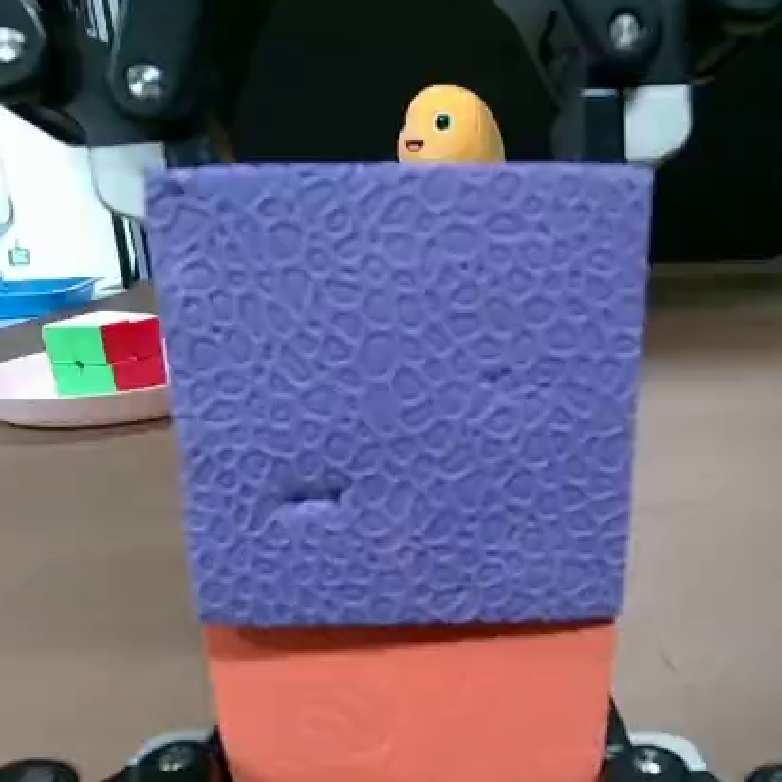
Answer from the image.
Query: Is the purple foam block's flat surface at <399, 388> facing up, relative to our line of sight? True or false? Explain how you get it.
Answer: Normal (right, down, forward): [-0.08, 0.19, -0.98]
Result: false
